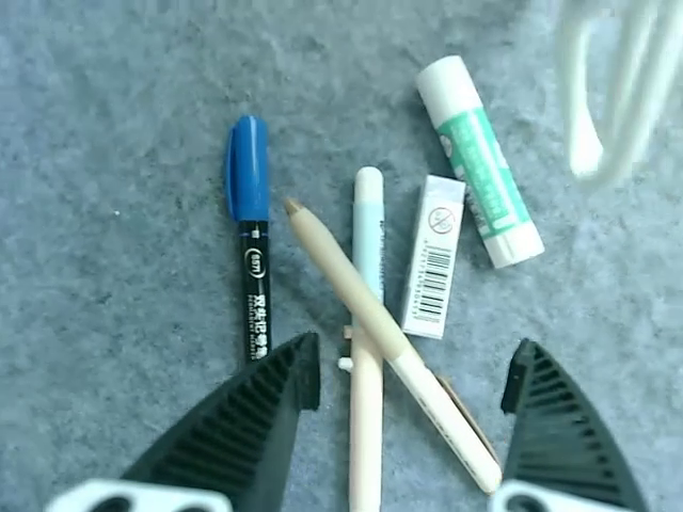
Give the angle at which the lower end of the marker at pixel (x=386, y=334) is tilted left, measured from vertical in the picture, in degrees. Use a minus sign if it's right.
-37
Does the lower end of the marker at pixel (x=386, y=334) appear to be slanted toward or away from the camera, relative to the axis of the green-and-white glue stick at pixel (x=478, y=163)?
away
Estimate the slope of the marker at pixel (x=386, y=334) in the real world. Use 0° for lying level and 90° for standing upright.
11°
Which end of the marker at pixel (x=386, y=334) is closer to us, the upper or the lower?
upper
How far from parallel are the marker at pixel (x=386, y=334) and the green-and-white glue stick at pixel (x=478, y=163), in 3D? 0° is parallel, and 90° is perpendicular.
19°
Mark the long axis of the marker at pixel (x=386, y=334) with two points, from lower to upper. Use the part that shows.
(x=499, y=487) and (x=286, y=200)
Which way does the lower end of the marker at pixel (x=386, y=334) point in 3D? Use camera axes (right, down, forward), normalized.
x=0.58, y=0.79, z=0.17
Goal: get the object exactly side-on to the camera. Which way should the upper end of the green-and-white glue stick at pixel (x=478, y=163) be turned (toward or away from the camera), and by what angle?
turn it 8° toward the camera
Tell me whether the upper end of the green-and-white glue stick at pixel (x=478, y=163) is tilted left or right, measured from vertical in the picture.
left
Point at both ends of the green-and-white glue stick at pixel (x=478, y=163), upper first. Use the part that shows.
(x=433, y=63) and (x=523, y=260)
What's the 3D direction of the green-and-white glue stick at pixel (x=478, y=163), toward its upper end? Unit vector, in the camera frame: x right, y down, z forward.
x=-0.39, y=-0.92, z=0.07
